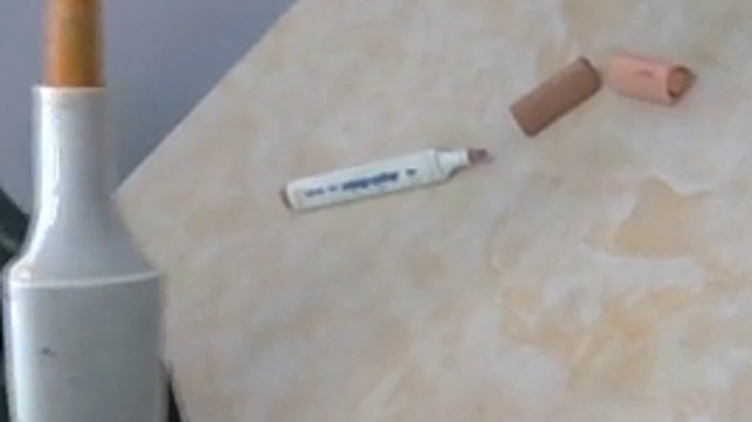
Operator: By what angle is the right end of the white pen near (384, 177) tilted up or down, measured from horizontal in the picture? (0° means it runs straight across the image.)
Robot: up by 13 degrees
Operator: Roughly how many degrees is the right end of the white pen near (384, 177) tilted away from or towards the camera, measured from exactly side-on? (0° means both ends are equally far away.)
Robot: towards by 42 degrees
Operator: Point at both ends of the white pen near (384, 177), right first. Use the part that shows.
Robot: (488, 154) and (283, 199)
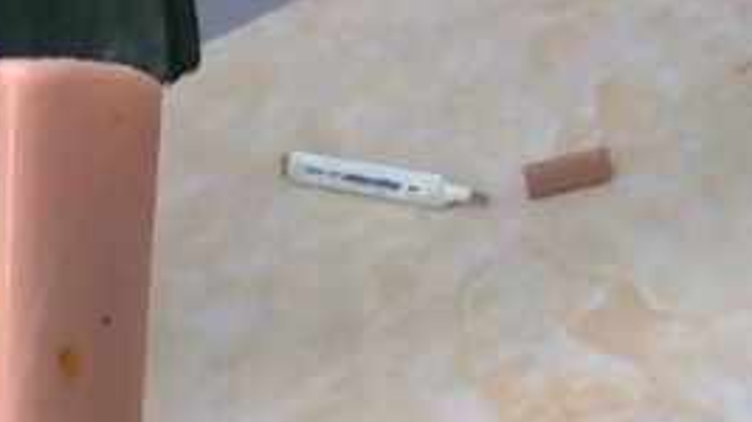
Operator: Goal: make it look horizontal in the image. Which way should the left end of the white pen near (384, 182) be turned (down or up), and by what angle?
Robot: turn it down by 10 degrees
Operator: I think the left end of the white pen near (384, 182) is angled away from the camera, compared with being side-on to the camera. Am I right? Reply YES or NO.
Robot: YES
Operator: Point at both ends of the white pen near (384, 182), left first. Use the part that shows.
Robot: (282, 164) and (488, 200)
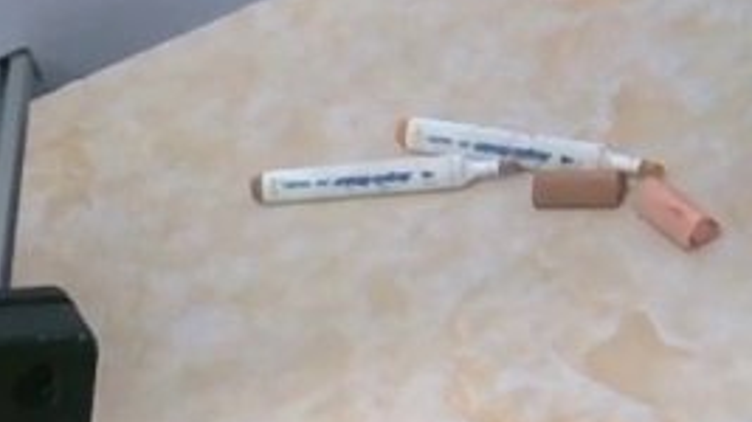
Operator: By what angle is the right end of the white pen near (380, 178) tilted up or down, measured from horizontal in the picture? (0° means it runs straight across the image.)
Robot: up by 5 degrees
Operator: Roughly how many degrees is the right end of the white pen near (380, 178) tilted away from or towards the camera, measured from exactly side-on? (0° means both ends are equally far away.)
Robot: towards by 19 degrees
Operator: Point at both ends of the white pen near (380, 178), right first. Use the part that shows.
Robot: (516, 166) and (251, 189)
